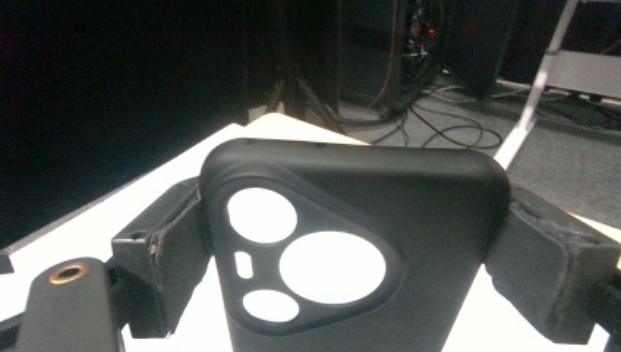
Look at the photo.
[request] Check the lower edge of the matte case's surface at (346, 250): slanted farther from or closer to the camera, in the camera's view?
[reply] Farther
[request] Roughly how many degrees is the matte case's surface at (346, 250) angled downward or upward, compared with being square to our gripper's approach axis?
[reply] 7° down
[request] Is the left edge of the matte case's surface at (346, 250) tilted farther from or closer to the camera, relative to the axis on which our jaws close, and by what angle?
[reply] 4° farther
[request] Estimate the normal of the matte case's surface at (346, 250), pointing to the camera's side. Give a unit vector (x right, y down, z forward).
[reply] x=-0.07, y=0.42, z=-0.90
